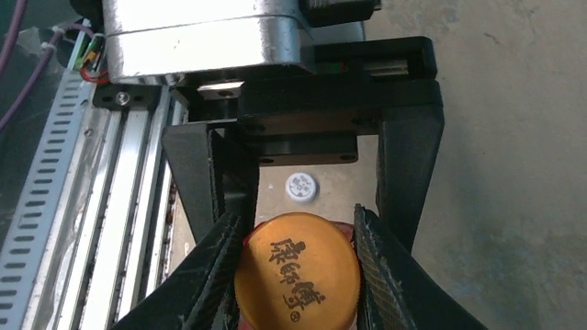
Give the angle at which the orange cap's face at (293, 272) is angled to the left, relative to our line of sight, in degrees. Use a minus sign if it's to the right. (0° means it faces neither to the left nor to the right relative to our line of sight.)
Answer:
4
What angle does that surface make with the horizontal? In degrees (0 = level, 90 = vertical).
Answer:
9 degrees
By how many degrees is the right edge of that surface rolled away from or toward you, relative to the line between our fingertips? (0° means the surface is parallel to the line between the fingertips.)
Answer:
2 degrees toward
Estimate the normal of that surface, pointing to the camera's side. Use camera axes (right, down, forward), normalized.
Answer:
x=-0.07, y=-0.21, z=-0.98
